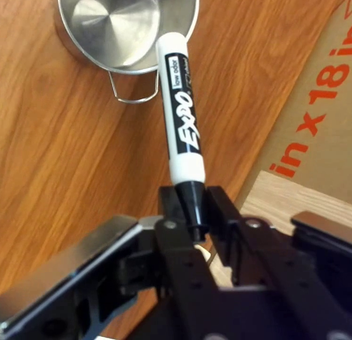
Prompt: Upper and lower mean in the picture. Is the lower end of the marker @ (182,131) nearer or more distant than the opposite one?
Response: nearer

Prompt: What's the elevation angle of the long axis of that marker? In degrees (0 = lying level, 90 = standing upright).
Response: 35 degrees

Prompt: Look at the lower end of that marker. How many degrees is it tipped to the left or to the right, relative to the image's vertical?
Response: right by 8 degrees

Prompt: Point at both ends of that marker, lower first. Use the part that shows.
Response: (195,225) and (168,32)

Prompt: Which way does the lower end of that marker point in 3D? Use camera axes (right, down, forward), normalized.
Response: [0.12, 0.93, -0.34]

